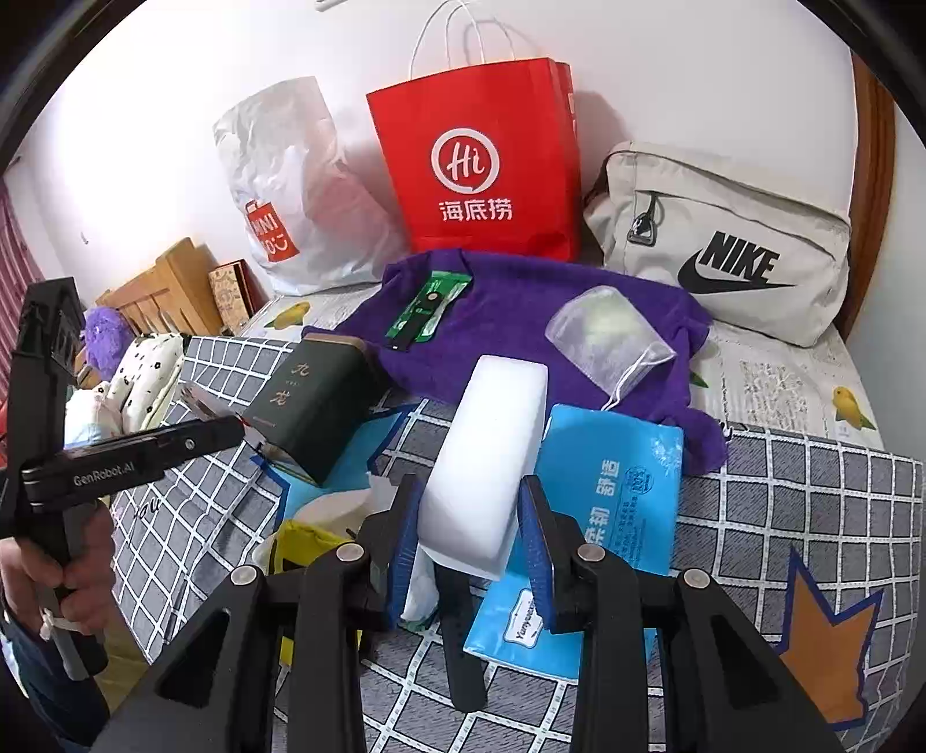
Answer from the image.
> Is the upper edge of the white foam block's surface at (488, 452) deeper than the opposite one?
Yes
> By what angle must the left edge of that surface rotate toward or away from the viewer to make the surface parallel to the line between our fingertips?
Turn it toward the viewer by 9°
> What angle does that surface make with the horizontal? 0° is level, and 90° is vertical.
4°
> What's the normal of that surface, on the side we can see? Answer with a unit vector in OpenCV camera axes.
(-0.17, -0.65, -0.74)
